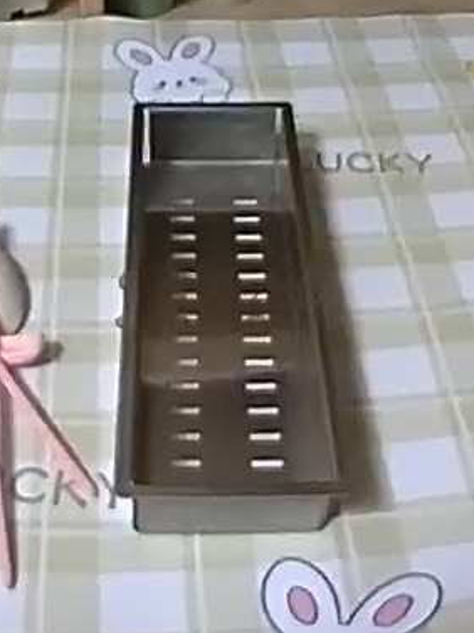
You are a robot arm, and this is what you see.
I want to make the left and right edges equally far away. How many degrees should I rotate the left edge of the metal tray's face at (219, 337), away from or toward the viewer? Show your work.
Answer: Normal (right, down, forward): x=0.04, y=-0.70, z=-0.71
Result: Turn it 2° away from the viewer.
